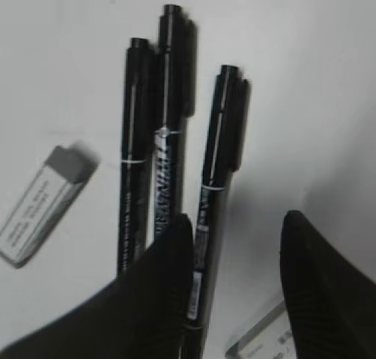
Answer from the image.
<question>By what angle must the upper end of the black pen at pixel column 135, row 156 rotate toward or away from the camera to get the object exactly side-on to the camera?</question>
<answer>Turn it away from the camera by 13 degrees</answer>
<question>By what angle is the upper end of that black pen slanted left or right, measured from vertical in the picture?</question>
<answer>Right by 2 degrees</answer>
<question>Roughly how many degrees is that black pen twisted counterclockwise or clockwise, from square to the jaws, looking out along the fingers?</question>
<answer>Clockwise by 5 degrees</answer>
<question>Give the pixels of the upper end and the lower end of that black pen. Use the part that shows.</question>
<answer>column 138, row 38 and column 131, row 273</answer>
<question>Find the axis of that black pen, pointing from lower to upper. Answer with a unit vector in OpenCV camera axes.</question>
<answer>(0.06, -0.96, -0.26)</answer>
